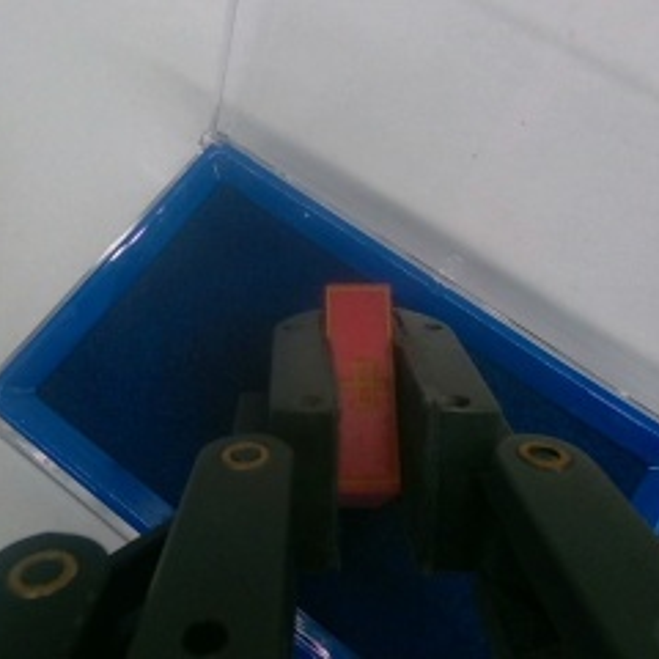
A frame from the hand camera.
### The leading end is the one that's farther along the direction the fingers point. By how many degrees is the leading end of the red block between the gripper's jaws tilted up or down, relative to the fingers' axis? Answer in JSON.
{"direction": "up", "degrees": 48}

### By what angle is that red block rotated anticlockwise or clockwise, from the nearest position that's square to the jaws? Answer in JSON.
{"direction": "anticlockwise", "degrees": 1}

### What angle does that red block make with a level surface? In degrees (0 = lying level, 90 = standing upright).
6 deg.

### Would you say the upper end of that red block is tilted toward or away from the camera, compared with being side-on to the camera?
Away.

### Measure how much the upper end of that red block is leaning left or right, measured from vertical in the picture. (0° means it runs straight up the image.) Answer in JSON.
{"direction": "left", "degrees": 3}

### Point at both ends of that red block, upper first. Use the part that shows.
<360, 285> and <372, 506>

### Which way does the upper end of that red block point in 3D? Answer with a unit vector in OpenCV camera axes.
(-0.03, -0.91, 0.41)

